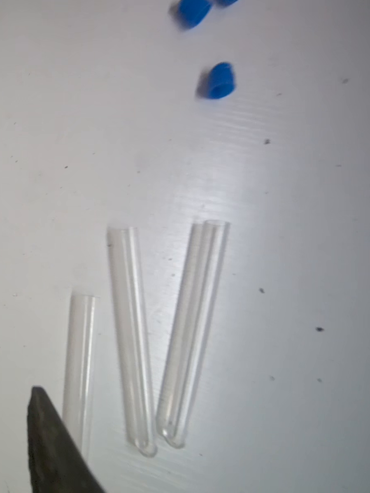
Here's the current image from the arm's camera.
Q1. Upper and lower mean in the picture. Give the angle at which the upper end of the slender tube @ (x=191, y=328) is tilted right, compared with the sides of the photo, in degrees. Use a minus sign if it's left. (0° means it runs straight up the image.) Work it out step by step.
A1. Ends: upper (x=212, y=220); lower (x=168, y=443)
Result: 11

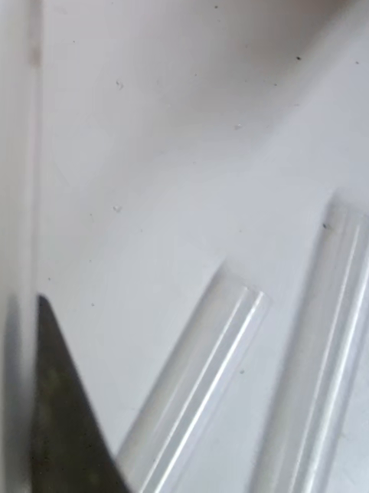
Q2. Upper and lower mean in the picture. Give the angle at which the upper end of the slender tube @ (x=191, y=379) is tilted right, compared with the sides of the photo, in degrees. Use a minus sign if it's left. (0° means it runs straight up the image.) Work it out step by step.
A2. Ends: upper (x=246, y=281); lower (x=130, y=487)
Result: 29

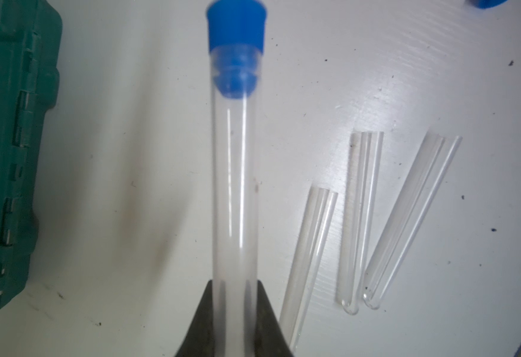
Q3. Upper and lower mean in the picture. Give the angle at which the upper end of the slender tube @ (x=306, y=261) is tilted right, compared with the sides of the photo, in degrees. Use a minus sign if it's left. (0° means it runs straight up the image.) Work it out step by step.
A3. Ends: upper (x=325, y=188); lower (x=285, y=347)
Result: 14

